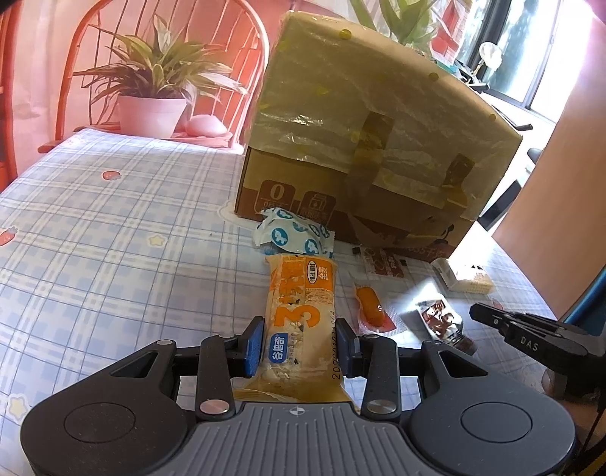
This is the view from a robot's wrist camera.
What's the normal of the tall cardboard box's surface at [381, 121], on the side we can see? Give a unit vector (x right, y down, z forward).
x=0.06, y=0.58, z=-0.81

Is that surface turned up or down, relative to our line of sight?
down

